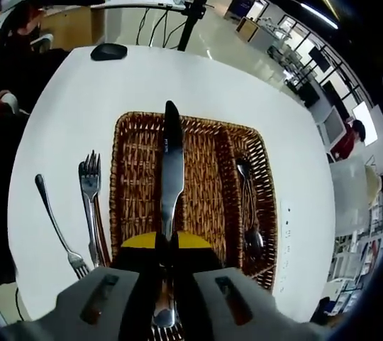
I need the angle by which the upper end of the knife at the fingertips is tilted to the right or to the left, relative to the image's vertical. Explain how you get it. Ends: upper (174, 101); lower (167, 241)
Result: right by 3°
